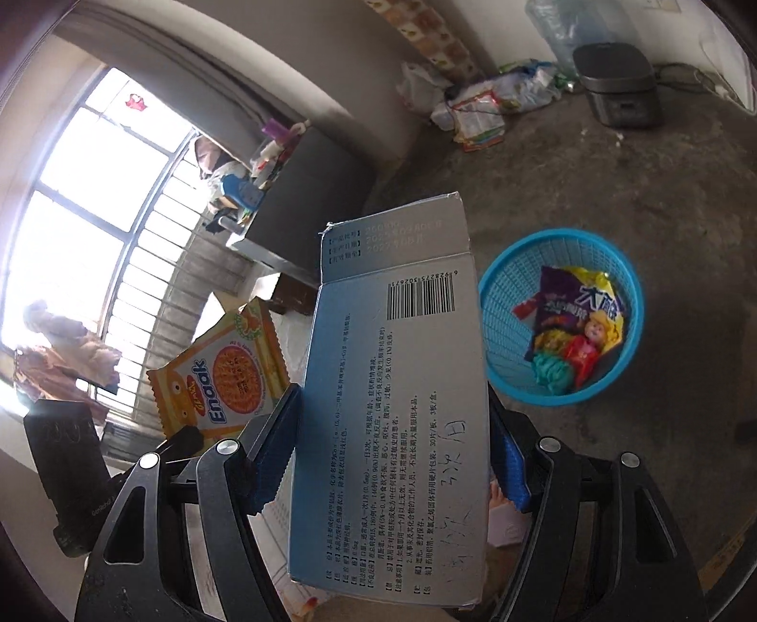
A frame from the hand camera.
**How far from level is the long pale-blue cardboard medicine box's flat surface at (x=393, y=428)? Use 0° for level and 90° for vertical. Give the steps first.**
Normal (right, down, forward): [-0.38, -0.46, -0.80]
Up: [-0.68, -0.37, -0.64]
Result: 21°

